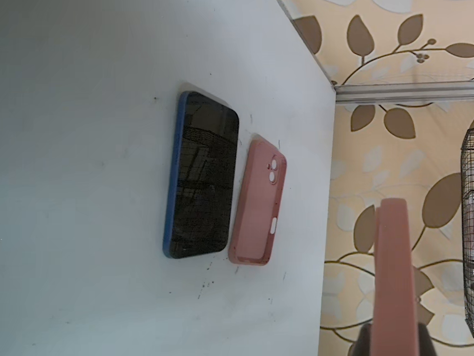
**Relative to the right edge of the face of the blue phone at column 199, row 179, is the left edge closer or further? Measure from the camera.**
Closer

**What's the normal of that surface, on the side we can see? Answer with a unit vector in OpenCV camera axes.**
(0.79, 0.01, -0.61)

